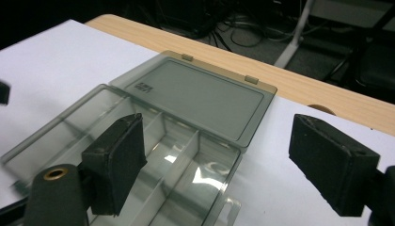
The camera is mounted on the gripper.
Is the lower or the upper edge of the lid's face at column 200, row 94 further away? upper
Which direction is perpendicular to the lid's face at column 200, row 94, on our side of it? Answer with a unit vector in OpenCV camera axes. (-0.02, -0.66, -0.75)
